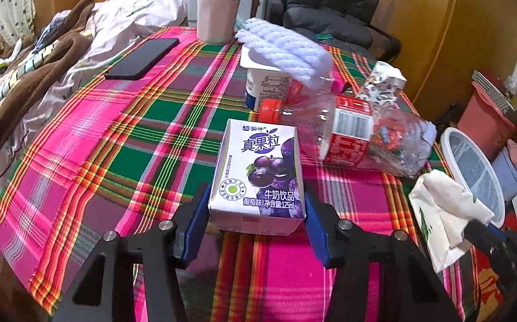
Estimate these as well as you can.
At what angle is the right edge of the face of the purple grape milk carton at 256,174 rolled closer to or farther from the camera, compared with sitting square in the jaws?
Farther by 5°
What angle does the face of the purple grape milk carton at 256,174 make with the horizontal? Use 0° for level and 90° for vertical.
2°
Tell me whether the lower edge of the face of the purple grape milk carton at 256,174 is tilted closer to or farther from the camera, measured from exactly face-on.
Closer
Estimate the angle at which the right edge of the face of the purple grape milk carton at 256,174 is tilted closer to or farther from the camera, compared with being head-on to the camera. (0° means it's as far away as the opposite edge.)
Farther by 7°
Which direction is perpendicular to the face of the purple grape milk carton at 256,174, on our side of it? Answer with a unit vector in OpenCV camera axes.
x=0.10, y=-0.63, z=-0.77
